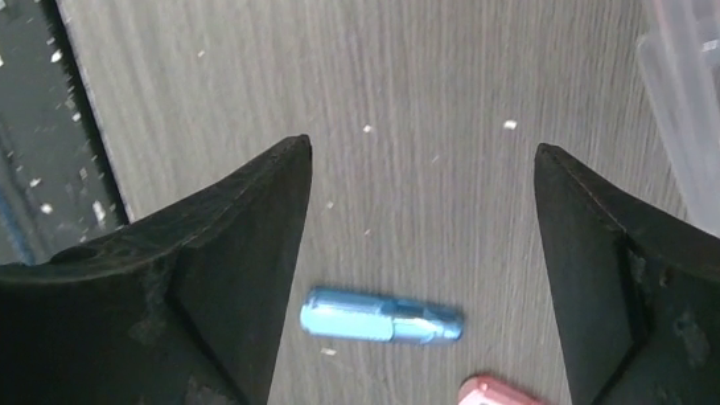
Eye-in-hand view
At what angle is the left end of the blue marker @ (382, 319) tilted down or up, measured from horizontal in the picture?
up by 6°
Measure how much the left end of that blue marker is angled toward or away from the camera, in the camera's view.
0°
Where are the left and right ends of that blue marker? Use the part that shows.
(300, 310) and (463, 328)
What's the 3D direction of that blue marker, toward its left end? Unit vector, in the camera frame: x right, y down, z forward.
(-0.99, -0.13, 0.07)
